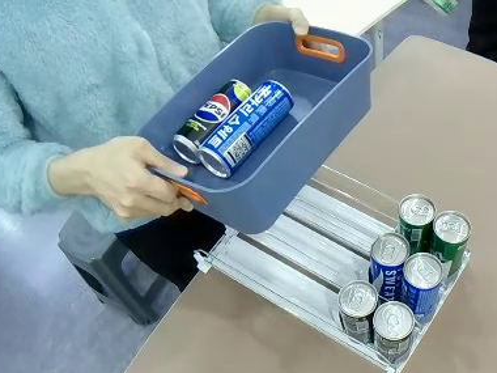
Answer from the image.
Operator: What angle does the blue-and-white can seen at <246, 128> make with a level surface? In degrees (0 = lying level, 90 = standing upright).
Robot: 2°
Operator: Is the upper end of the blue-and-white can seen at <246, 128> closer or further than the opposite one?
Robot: Further
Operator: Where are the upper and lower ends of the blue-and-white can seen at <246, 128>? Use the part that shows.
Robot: <285, 88> and <209, 170>
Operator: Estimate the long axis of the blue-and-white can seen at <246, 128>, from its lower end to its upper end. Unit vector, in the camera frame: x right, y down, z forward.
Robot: x=0.59, y=-0.73, z=0.35
